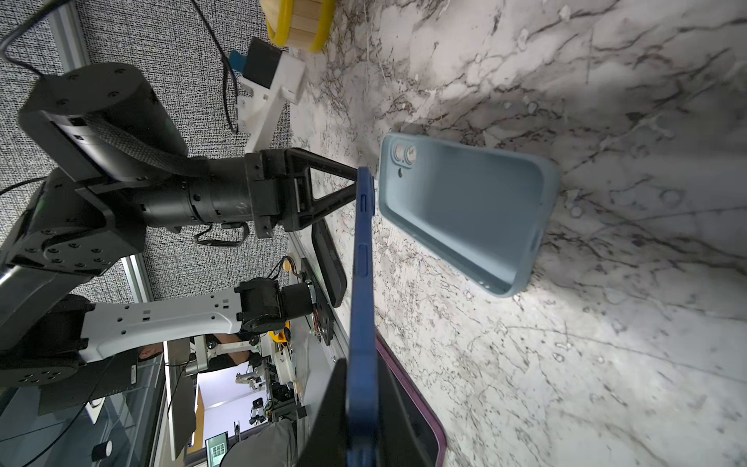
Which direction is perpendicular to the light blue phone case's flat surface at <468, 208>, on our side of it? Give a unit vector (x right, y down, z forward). x=-0.88, y=0.12, z=-0.46
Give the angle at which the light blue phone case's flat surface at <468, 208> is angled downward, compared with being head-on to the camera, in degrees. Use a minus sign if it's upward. 5
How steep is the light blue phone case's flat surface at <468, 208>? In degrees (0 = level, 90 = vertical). 0°
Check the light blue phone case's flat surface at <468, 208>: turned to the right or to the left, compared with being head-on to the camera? left
